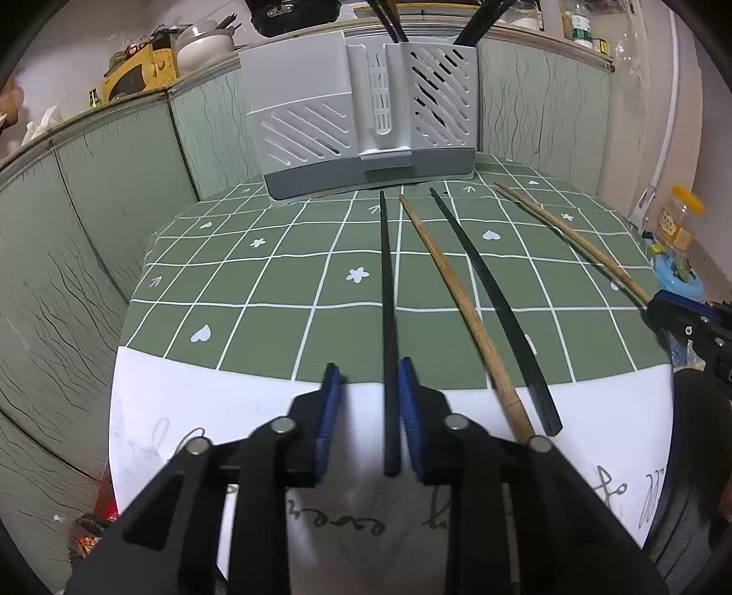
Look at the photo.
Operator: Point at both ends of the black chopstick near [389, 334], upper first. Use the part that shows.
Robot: [382, 191] and [392, 477]
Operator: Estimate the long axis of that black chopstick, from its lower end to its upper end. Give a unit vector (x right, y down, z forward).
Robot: [0.03, -0.68, 0.73]
